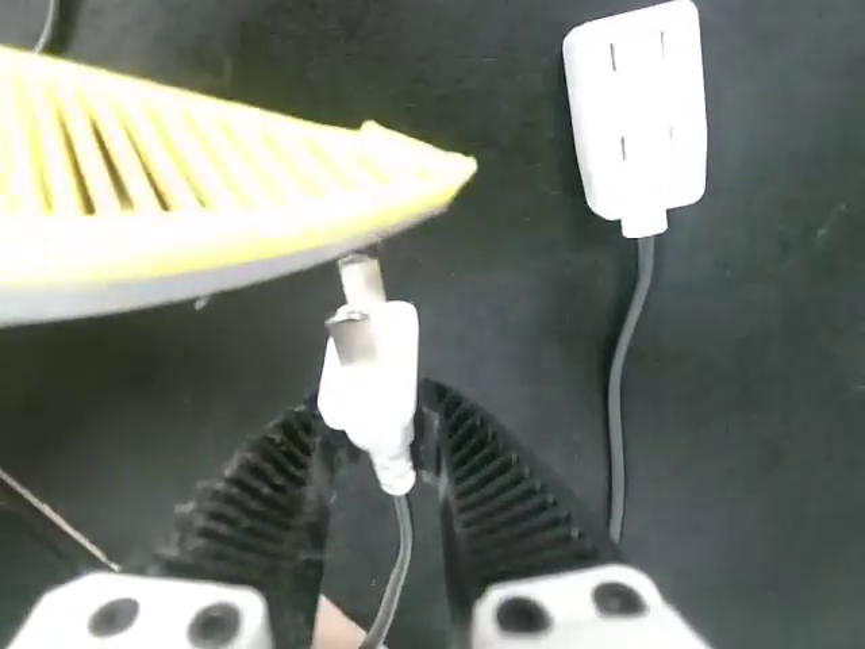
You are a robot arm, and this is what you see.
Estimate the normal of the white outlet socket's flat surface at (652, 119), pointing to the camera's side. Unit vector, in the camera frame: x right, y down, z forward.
x=-0.05, y=0.37, z=-0.93
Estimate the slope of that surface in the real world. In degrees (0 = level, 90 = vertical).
4 deg
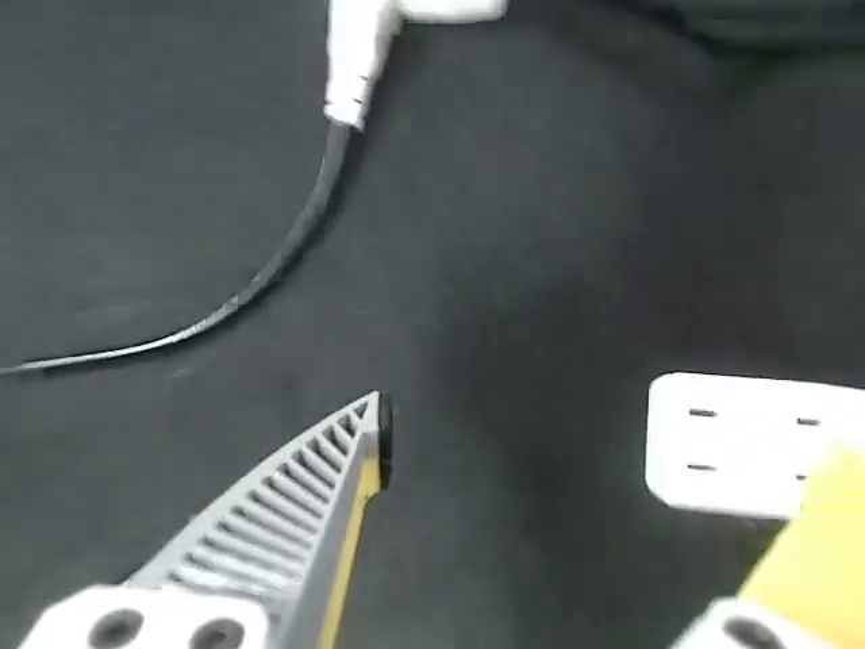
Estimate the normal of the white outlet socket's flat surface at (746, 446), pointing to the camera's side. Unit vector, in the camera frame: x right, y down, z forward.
x=-0.17, y=-0.10, z=-0.98
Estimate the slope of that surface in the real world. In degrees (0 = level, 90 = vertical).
5 deg
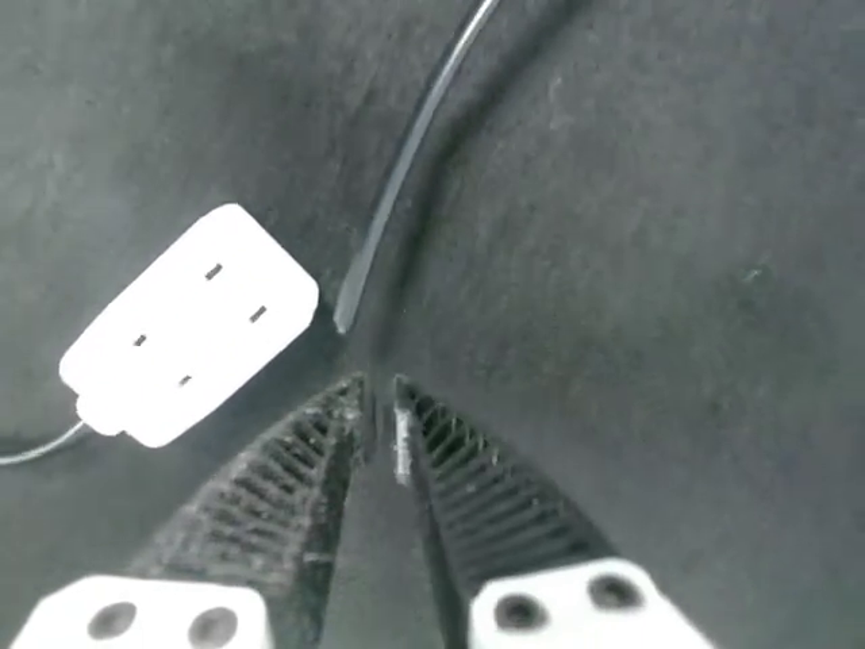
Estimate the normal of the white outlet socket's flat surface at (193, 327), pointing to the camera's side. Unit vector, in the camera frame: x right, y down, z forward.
x=0.03, y=0.09, z=-1.00
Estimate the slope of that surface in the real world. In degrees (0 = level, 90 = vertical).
7 deg
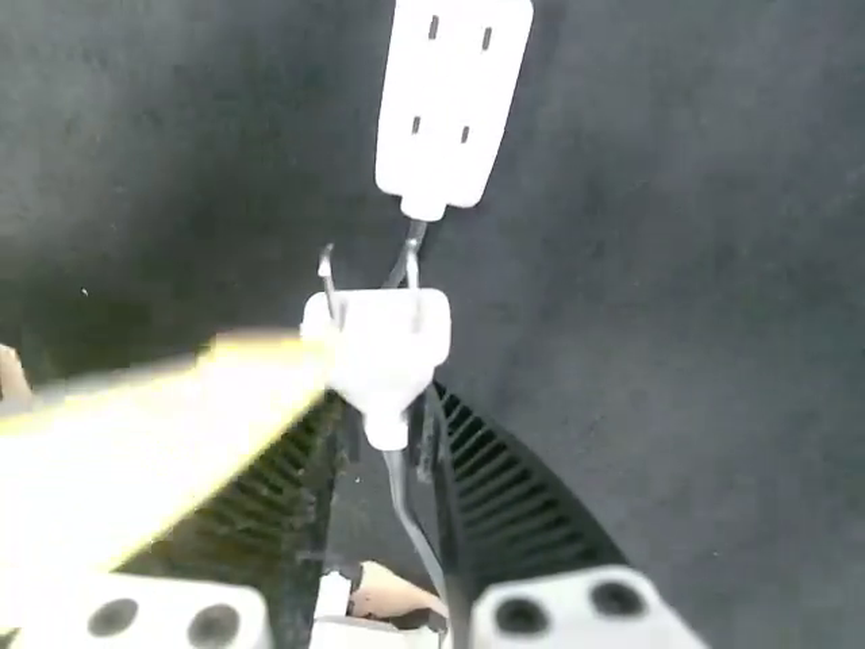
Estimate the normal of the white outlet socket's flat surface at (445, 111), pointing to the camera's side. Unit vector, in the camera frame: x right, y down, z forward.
x=-0.05, y=0.55, z=-0.83
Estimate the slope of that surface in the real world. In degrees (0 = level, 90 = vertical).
2 deg
